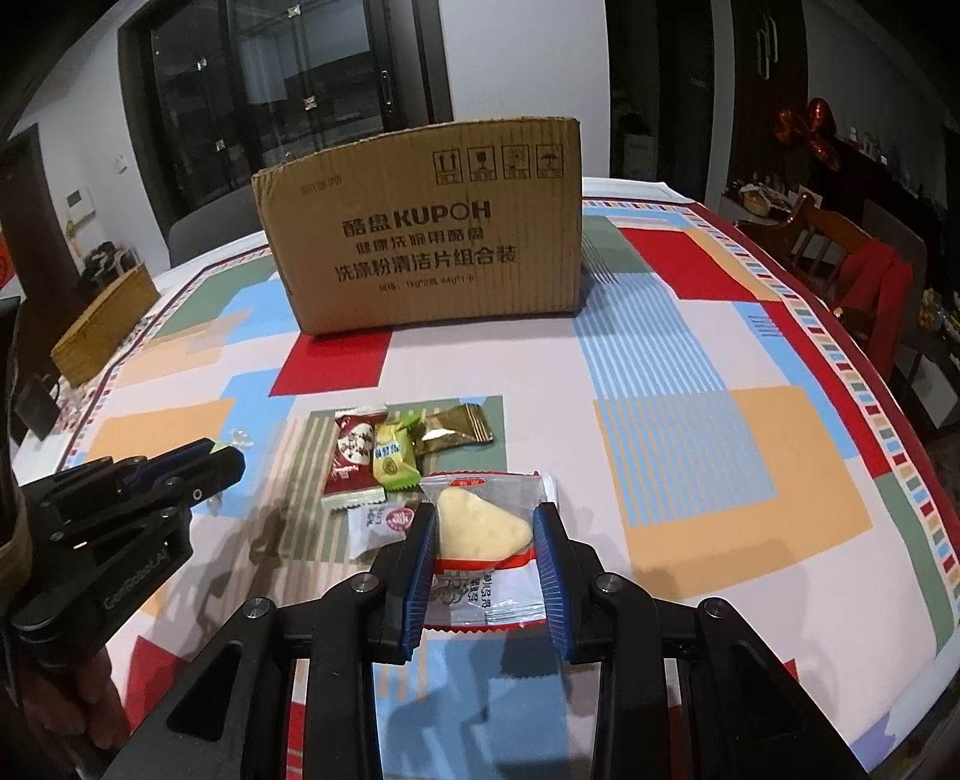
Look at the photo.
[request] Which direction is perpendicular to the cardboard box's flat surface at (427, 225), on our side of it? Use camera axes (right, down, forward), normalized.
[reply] (-0.01, 0.69, -0.73)
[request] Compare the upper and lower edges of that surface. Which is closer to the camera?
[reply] The upper edge
